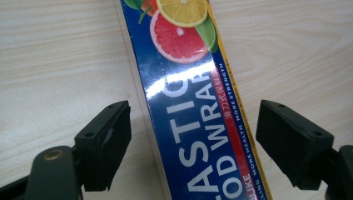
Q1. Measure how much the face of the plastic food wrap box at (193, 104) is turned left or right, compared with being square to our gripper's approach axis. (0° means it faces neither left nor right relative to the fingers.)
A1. 12 degrees right

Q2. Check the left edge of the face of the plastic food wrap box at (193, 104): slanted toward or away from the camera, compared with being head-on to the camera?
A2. toward

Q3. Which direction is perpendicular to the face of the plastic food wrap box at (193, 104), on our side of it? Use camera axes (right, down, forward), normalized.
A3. [0.18, -0.15, -0.97]

